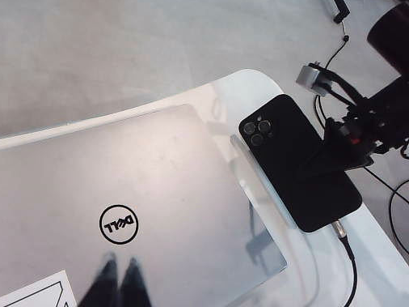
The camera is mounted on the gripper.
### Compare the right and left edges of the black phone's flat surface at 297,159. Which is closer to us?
the right edge

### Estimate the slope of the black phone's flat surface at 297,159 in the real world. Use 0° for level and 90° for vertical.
66°

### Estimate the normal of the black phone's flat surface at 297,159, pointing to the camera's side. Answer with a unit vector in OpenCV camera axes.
x=-0.54, y=0.02, z=-0.84

